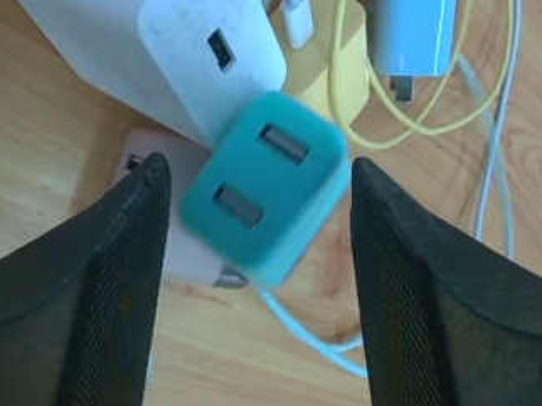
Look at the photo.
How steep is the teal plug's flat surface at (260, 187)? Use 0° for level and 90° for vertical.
54°.
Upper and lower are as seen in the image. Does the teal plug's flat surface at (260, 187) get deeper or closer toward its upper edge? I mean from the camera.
Deeper.
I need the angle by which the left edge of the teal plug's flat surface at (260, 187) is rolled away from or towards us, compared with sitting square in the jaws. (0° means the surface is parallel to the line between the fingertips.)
12° away.
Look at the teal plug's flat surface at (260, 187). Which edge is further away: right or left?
Left.
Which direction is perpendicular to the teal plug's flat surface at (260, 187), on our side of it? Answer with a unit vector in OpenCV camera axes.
(-0.20, -0.22, -0.96)
